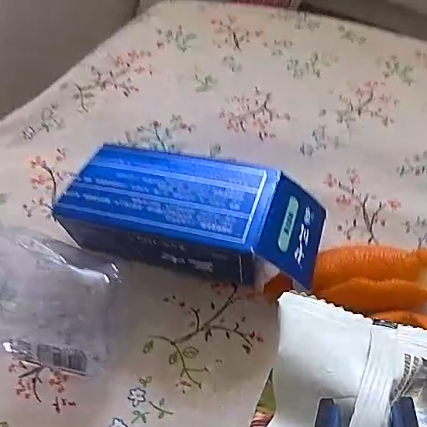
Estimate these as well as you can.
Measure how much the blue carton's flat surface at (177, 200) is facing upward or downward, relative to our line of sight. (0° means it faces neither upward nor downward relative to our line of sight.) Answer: 41° upward
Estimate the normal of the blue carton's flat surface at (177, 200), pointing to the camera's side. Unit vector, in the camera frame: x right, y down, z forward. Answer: [-0.04, -0.63, -0.77]
